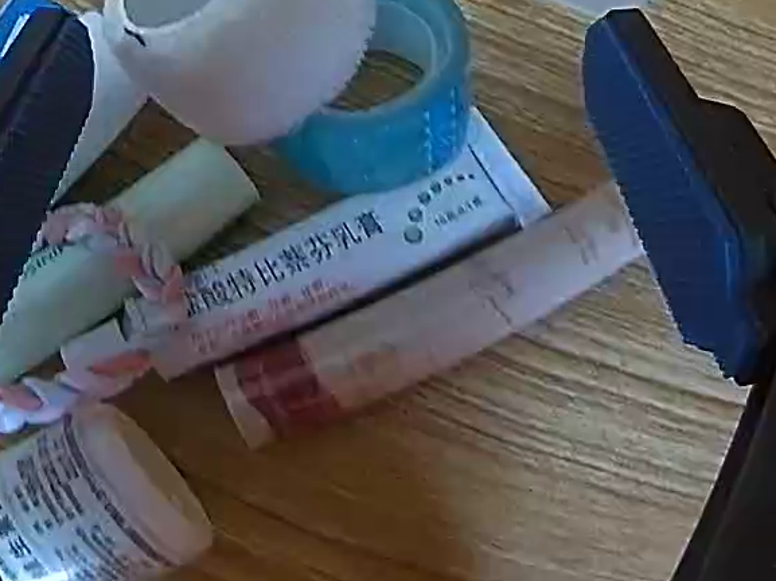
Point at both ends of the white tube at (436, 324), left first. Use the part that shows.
(230, 413) and (632, 214)

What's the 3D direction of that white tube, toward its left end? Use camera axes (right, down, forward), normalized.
[-0.88, 0.43, -0.21]

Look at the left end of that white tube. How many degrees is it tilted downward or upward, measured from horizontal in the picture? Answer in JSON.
{"direction": "down", "degrees": 26}

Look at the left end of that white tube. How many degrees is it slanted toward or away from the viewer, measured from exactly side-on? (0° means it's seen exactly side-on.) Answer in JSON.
{"direction": "toward", "degrees": 15}

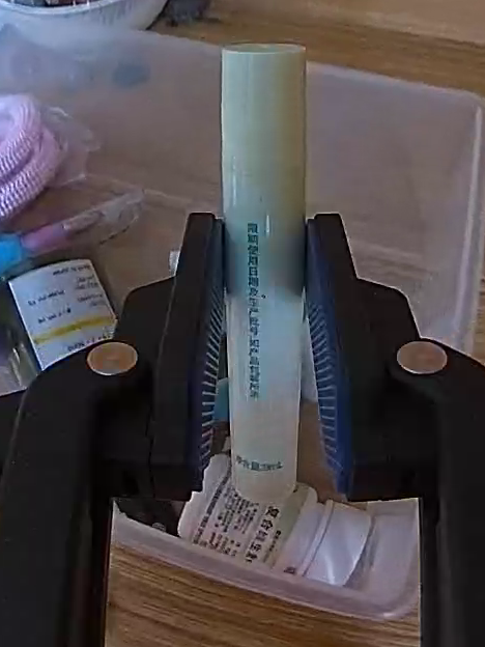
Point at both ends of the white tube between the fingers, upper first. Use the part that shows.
(261, 45) and (266, 503)

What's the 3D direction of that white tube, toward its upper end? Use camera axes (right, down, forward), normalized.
[-0.02, -0.90, -0.44]

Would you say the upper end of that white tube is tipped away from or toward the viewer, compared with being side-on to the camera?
toward

